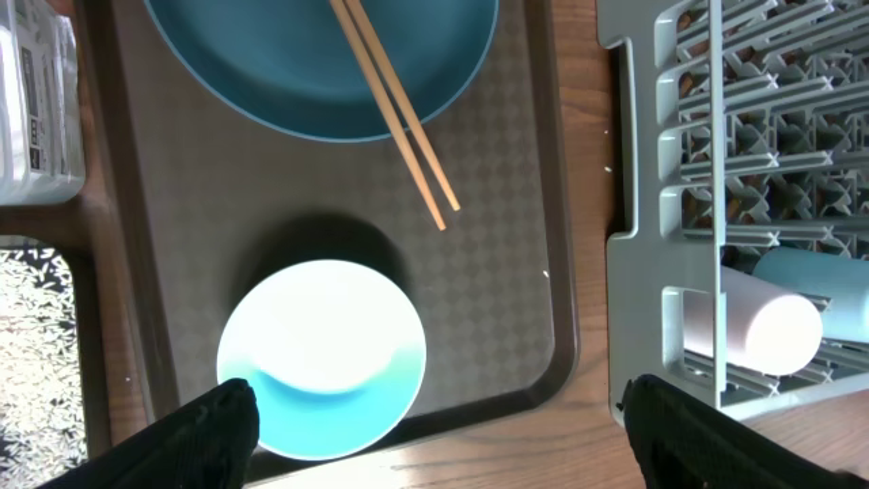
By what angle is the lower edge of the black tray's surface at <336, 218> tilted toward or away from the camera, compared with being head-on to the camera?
0°
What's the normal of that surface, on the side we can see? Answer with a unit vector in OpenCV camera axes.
x=0.28, y=0.05, z=-0.96
